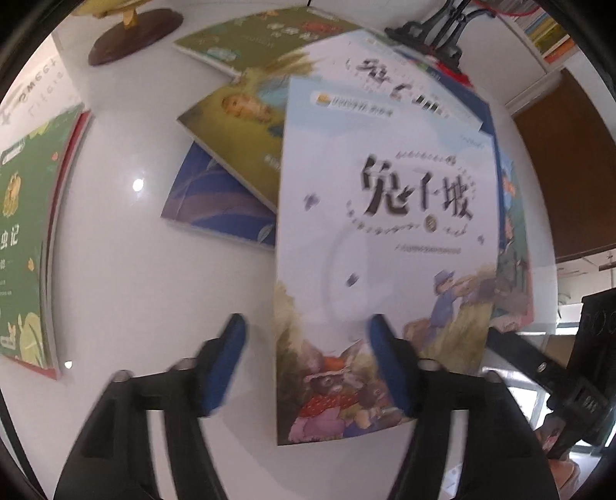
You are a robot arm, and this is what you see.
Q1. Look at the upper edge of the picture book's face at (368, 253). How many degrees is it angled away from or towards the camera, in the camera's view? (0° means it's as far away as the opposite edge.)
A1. 2 degrees away from the camera.

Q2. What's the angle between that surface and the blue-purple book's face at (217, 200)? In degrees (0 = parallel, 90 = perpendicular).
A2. 8 degrees.

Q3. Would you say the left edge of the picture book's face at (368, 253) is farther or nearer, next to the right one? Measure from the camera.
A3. Nearer.

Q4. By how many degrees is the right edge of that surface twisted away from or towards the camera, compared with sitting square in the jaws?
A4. 9 degrees away from the camera.

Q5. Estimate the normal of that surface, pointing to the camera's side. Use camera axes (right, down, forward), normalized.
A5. x=0.18, y=-0.04, z=-0.98

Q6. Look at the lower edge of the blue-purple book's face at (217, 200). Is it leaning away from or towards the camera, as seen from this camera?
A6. Towards the camera.

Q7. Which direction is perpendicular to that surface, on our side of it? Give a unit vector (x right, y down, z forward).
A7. x=0.21, y=-0.19, z=-0.96

